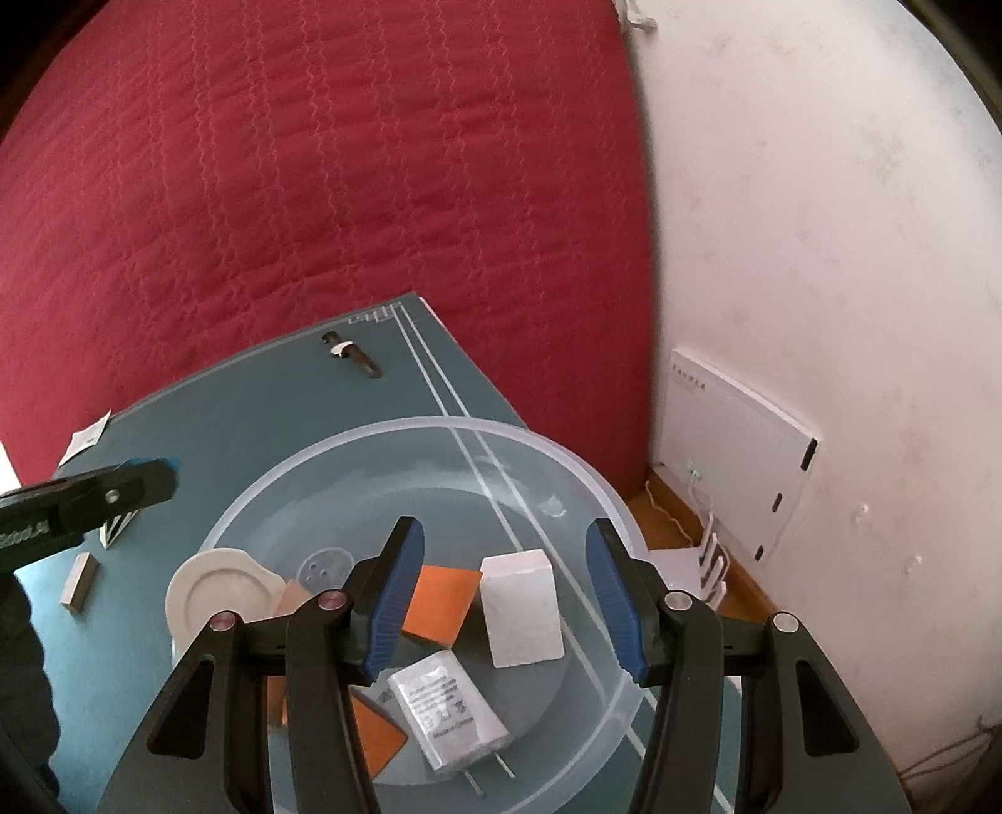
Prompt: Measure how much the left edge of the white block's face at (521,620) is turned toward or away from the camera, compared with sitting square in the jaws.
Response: away by 1°

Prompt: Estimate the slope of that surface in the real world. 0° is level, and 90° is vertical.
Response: 51°

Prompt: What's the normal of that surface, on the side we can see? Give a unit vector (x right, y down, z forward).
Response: x=-0.02, y=-0.09, z=-1.00

